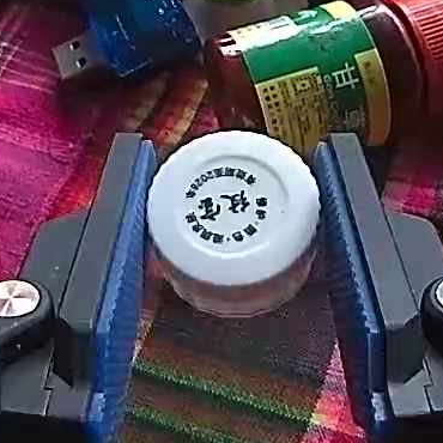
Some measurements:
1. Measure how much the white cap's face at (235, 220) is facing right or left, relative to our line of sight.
4° left
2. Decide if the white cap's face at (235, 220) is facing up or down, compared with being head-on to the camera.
Up
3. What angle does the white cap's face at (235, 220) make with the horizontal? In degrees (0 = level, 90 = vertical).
11°
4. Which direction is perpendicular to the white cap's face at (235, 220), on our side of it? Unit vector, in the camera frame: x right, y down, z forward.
x=-0.08, y=-0.24, z=-0.97
